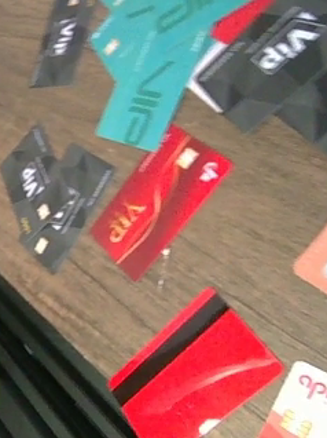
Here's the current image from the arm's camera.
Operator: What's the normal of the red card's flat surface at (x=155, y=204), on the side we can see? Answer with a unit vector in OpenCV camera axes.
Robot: (-0.58, -0.23, -0.78)
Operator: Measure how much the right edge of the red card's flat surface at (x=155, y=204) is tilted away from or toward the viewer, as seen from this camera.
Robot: toward by 37°
